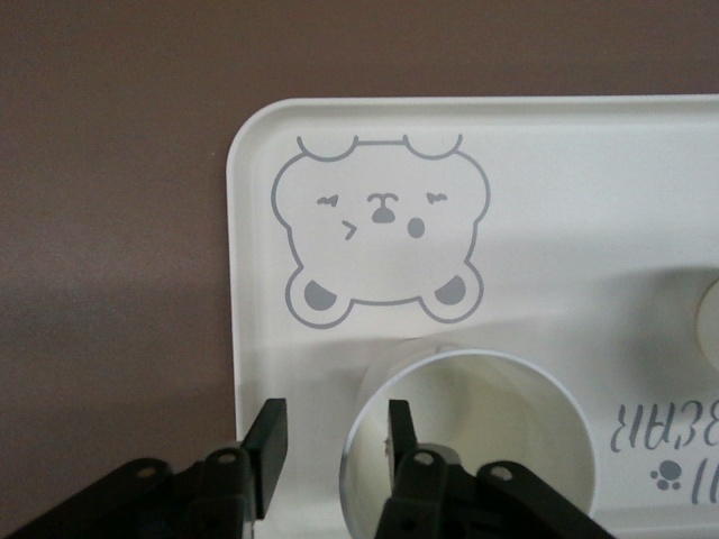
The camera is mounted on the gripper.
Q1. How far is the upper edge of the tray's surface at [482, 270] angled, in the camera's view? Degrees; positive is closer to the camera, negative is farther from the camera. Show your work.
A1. Normal (right, down, forward): (0.05, 0.00, -1.00)
Result: 0

